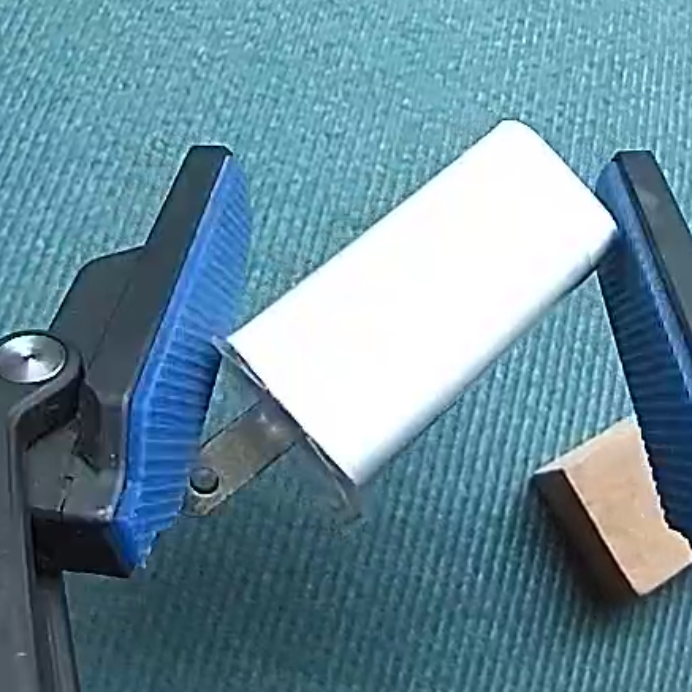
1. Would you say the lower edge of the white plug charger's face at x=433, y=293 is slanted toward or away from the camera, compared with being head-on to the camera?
Toward
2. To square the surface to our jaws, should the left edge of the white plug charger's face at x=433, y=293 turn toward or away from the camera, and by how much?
Turn it away from the camera by 5 degrees
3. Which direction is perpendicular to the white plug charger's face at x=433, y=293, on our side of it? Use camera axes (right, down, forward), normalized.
(0.03, -0.26, -0.97)
